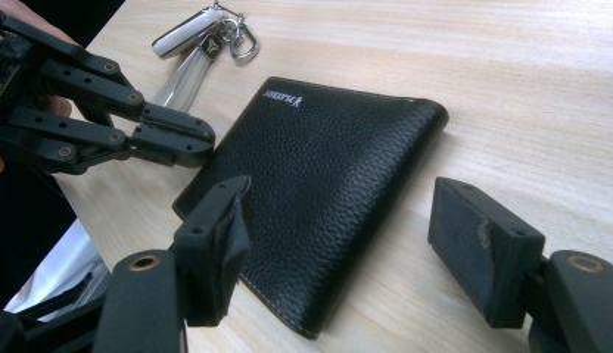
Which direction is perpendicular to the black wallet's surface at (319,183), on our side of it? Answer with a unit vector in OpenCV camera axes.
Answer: x=-0.50, y=-0.40, z=-0.77
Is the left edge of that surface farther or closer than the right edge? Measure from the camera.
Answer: Farther.
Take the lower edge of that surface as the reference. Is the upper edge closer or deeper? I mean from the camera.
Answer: Deeper.
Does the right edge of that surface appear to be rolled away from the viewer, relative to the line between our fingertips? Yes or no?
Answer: No.
